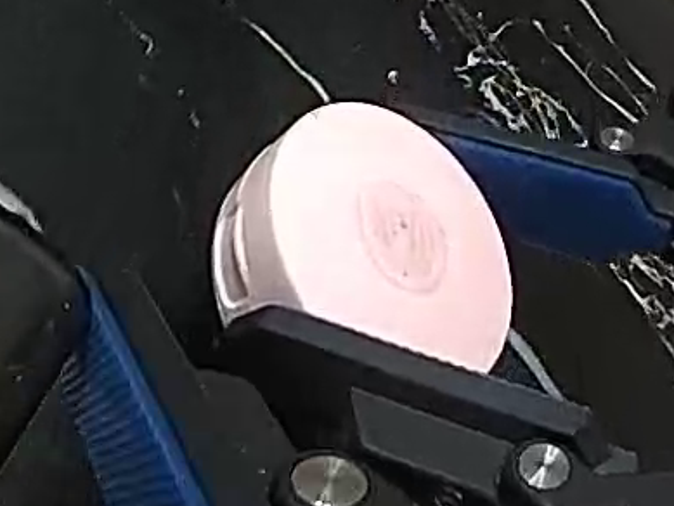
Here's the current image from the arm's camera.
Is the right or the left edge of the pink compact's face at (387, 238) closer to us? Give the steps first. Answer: Normal (right, down, forward): x=0.57, y=-0.41, z=-0.71
Result: Left
